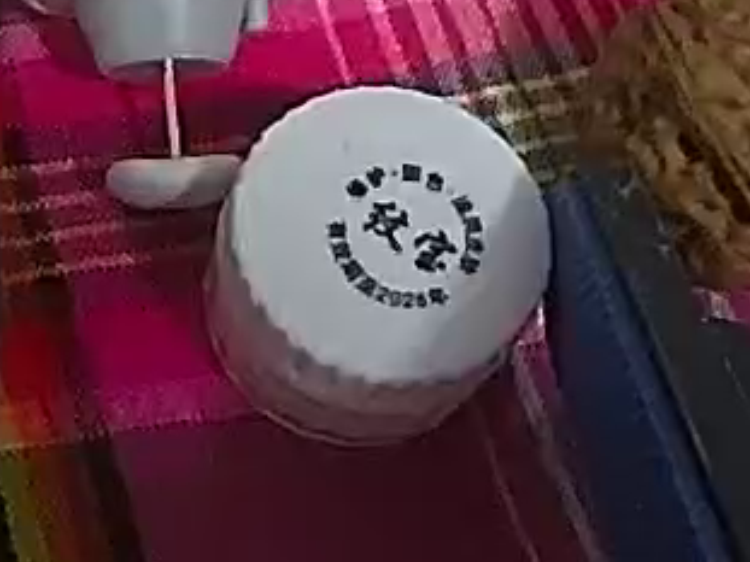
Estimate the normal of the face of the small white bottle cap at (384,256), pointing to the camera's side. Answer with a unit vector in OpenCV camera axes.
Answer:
(0.23, -0.25, -0.94)
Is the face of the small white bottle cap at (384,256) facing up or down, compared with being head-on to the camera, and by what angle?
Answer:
16° up.
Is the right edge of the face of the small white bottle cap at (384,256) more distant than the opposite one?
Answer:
Yes.
